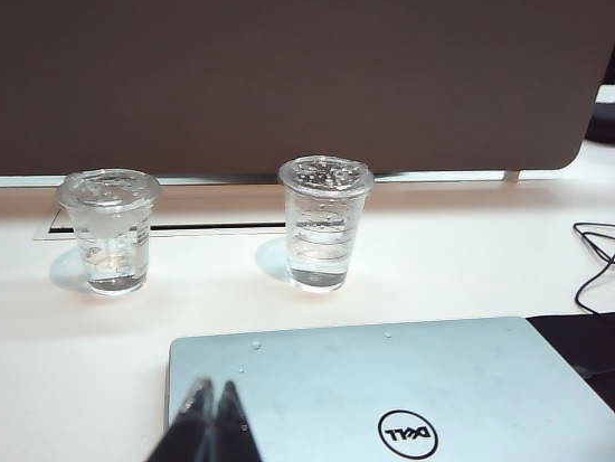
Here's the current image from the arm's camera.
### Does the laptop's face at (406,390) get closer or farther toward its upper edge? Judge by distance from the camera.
Farther.

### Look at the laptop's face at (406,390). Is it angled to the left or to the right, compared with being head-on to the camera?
To the right.

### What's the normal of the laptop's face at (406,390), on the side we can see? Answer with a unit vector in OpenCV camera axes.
x=0.08, y=-0.88, z=-0.47

